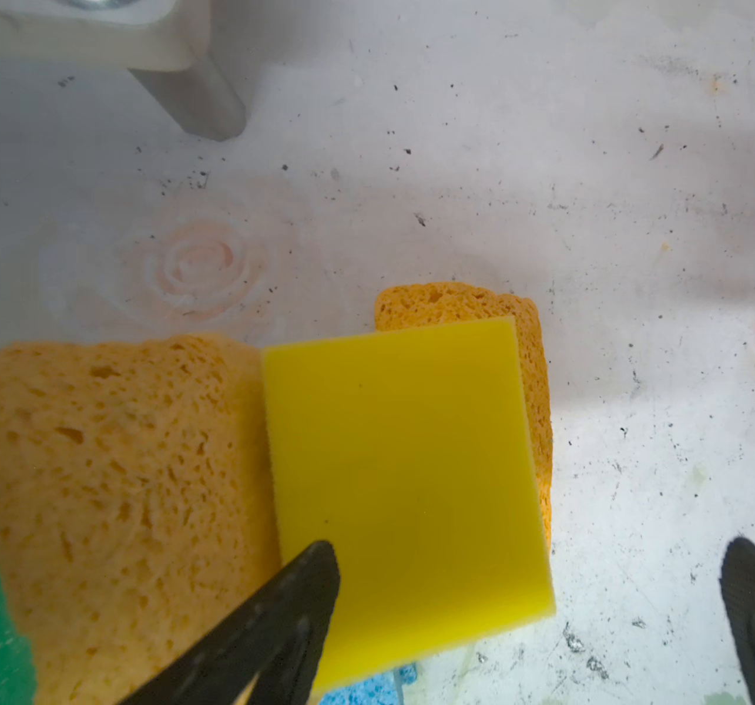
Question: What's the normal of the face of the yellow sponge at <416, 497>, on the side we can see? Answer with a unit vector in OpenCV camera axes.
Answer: [-0.11, -0.07, -0.99]

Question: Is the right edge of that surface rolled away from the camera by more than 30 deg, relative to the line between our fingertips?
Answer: no

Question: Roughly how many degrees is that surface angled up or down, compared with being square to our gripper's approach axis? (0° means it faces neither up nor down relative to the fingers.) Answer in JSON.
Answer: {"direction": "up", "degrees": 32}

